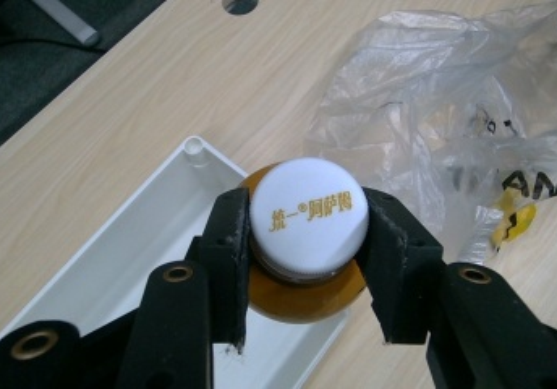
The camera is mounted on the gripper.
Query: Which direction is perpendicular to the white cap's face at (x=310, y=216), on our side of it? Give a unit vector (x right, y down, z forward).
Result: x=-0.01, y=-0.29, z=-0.96
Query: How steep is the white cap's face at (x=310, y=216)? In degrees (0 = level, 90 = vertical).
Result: 3 degrees
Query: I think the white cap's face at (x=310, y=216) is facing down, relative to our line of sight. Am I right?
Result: no
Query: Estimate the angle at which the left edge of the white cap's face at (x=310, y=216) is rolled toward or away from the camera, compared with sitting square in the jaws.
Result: away by 1 degree
